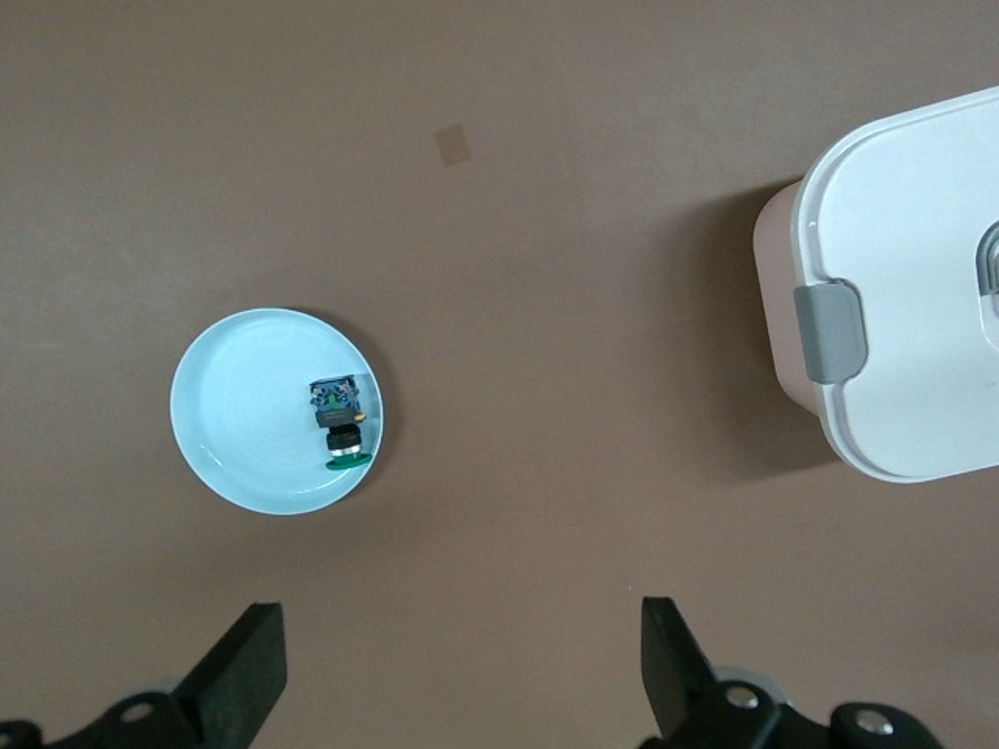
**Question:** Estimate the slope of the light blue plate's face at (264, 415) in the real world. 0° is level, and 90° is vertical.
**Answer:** 0 degrees

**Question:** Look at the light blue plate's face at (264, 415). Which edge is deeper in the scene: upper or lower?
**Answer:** the lower edge

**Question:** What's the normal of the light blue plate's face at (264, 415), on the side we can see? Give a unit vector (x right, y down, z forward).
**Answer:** (0.00, 0.16, -0.99)

